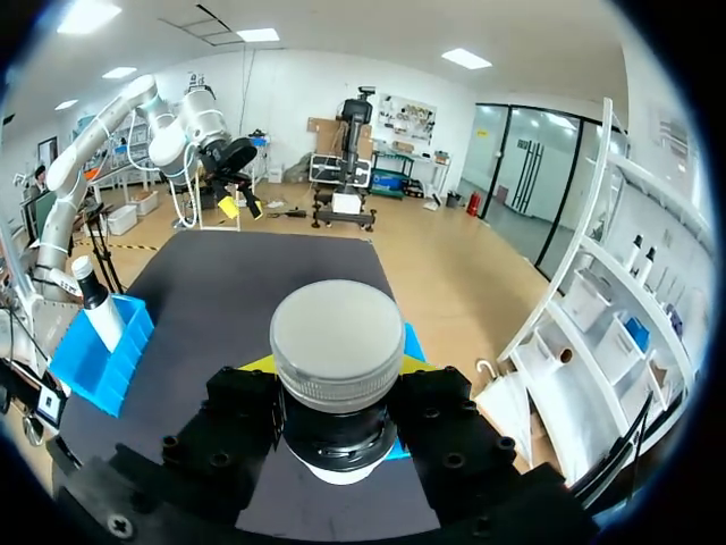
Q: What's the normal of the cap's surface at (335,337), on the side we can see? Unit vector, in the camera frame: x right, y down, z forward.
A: [0.05, -0.74, -0.67]
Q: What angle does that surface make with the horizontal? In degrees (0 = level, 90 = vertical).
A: 11°
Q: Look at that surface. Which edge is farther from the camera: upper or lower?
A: upper
